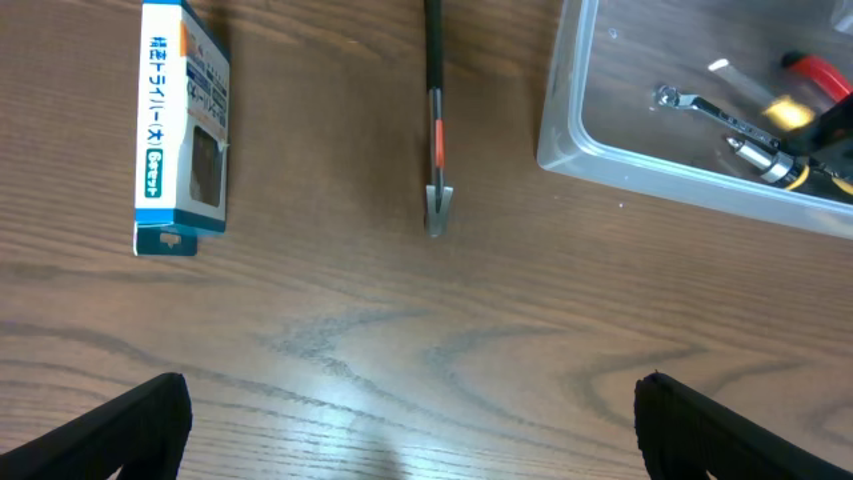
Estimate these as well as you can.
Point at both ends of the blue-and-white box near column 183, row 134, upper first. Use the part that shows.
column 189, row 1 and column 179, row 256
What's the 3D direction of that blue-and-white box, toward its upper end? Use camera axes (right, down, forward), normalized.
(0.01, -1.00, 0.05)
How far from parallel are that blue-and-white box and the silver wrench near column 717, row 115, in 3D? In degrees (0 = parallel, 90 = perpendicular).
67 deg
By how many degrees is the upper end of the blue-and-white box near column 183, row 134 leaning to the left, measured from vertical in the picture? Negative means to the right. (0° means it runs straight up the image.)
-2
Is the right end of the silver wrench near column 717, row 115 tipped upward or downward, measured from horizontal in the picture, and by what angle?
Downward by 25 deg
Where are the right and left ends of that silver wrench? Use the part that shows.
column 781, row 144 and column 658, row 88
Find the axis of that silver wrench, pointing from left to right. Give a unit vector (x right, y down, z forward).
(0.91, 0.41, 0.00)
